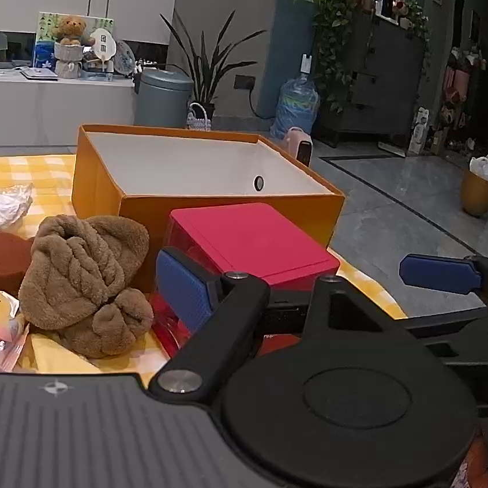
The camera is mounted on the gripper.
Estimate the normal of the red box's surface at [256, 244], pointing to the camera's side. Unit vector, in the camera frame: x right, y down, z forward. [0.29, -0.84, -0.46]
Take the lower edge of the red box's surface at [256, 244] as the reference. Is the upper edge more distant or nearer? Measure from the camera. More distant.
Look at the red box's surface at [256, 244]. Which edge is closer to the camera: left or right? The left edge.
